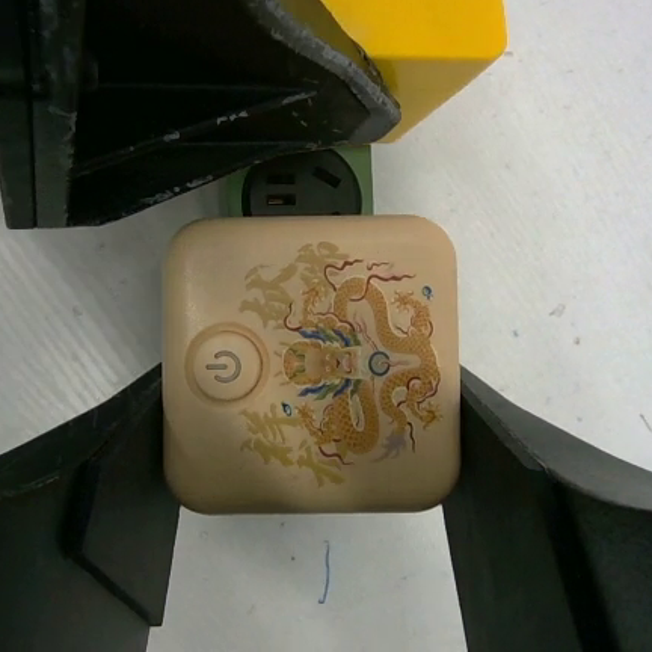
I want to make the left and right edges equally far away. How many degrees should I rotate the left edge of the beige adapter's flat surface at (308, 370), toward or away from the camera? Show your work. Normal (right, down, forward): x=0.03, y=0.00, z=-1.00
Result: 0°
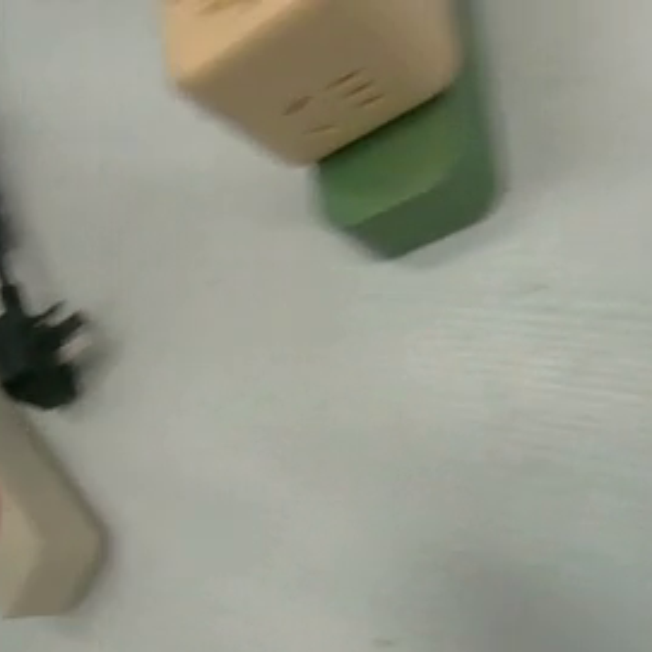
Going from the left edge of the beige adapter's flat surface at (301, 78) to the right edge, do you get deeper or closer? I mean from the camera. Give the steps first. Normal (right, down, forward): x=0.12, y=0.89, z=-0.44
Result: deeper
